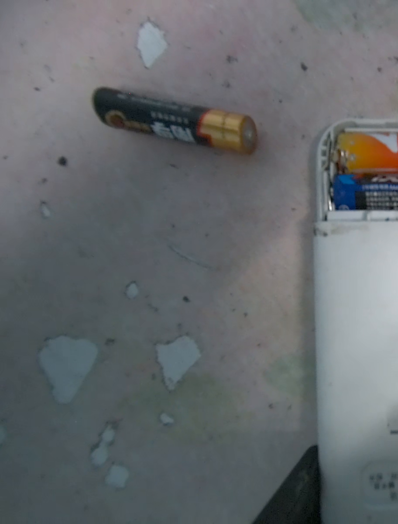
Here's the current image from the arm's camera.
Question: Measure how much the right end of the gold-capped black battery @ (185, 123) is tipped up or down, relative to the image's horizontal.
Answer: 12° down

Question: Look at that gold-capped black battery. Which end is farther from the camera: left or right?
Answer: Left

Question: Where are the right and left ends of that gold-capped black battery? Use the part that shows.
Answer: (257, 138) and (92, 104)

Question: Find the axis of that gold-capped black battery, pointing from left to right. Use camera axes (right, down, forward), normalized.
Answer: [0.81, 0.17, -0.56]

